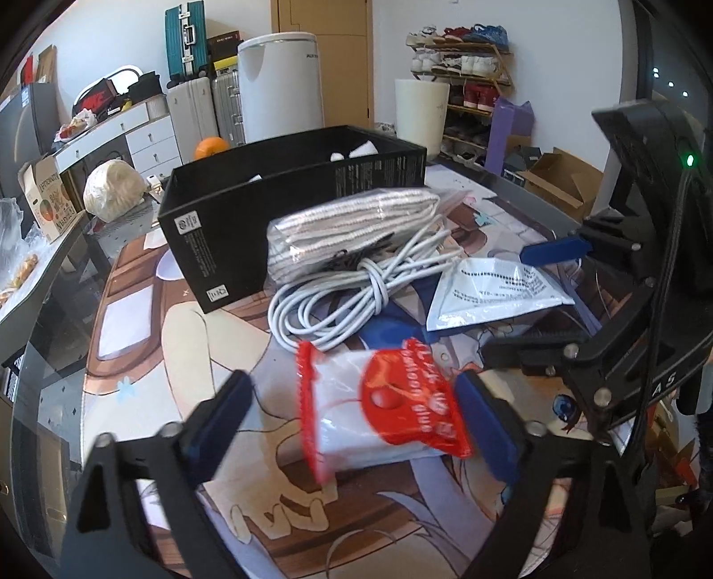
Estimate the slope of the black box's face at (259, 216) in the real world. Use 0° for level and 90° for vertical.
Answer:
90°
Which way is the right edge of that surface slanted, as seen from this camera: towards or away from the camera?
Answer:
away from the camera
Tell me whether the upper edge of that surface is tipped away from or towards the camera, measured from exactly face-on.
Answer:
towards the camera
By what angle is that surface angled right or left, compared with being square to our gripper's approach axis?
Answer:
right by 33°
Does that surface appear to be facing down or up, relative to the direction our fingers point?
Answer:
down
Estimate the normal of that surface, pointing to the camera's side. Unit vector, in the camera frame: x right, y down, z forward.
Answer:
[0.51, 0.59, -0.63]
